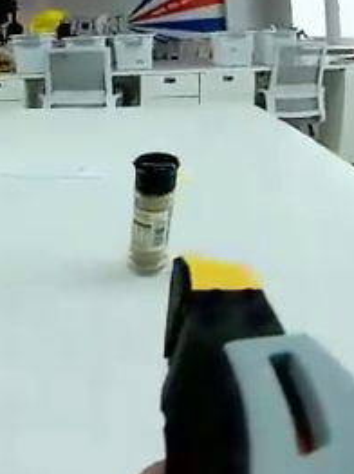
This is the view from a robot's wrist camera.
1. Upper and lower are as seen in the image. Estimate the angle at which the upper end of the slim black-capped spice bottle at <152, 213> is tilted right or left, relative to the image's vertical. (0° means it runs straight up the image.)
5° right
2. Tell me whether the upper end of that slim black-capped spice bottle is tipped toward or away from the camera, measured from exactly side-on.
Toward the camera
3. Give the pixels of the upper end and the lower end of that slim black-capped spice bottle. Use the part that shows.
<156, 152> and <145, 274>
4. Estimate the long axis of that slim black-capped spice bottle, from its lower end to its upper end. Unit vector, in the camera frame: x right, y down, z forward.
x=0.08, y=-0.88, z=-0.48
